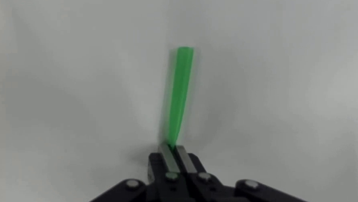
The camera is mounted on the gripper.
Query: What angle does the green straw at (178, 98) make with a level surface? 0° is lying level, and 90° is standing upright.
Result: 1°
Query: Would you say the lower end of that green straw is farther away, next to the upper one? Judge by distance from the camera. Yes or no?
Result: yes
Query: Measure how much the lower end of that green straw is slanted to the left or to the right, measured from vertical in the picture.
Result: 9° left
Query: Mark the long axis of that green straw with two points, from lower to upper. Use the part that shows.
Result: (171, 147) and (186, 46)
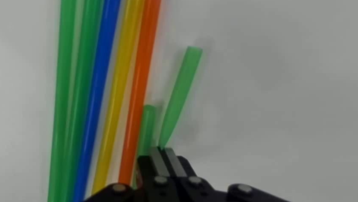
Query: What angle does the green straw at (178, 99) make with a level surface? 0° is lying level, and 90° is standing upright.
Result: 0°
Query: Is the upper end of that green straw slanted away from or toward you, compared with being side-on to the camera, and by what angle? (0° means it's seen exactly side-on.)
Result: 19° toward
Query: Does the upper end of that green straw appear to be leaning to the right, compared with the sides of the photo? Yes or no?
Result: yes
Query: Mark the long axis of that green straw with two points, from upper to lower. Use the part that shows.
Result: (196, 47) and (161, 147)
